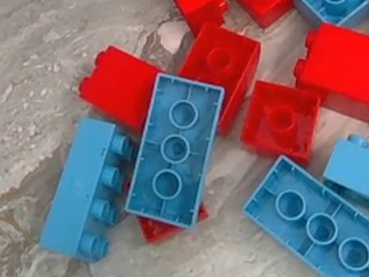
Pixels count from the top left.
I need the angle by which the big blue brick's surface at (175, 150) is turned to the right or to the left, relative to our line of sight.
To the left by 12°
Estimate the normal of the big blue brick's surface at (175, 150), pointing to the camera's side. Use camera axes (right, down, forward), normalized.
x=-0.19, y=-0.05, z=-0.98
